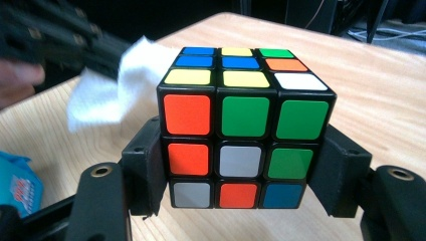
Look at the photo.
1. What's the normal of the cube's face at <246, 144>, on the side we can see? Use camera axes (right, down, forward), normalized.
(-0.02, 0.48, -0.88)
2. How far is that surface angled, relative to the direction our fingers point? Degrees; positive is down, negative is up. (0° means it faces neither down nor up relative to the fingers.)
11
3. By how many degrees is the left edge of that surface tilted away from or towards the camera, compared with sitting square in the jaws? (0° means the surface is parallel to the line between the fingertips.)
away by 1 deg
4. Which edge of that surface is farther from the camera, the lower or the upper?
lower
